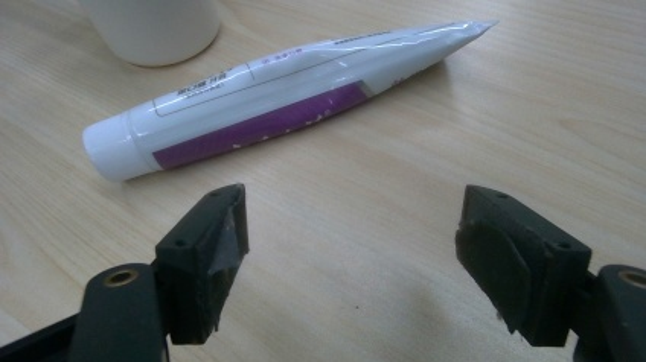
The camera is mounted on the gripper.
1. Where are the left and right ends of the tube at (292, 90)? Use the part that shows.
(91, 160) and (494, 21)
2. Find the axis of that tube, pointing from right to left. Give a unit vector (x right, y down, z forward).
x=-0.92, y=0.36, z=-0.16
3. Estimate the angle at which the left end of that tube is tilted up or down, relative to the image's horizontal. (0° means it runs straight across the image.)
down by 19°
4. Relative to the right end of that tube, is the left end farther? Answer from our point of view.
nope
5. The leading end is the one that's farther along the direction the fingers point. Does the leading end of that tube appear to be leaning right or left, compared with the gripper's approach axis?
right
